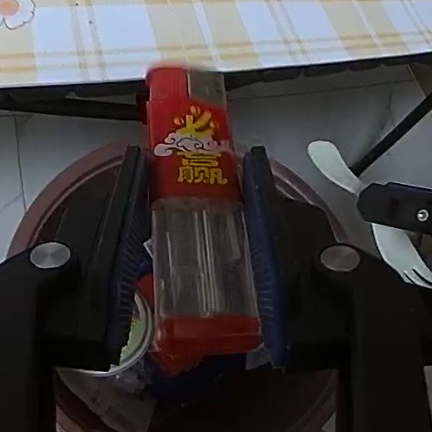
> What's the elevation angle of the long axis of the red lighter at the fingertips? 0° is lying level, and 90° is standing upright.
7 degrees.
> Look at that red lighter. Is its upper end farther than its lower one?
Yes.
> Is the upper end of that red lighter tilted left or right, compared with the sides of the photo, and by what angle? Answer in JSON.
{"direction": "left", "degrees": 8}
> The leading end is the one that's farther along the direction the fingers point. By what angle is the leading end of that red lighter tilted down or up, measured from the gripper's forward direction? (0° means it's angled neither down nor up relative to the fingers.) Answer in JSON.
{"direction": "up", "degrees": 29}
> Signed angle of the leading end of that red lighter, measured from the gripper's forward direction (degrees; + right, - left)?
-7
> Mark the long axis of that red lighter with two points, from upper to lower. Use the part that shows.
177,64 and 218,355
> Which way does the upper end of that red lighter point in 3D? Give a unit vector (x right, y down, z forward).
x=-0.14, y=-0.90, z=0.41
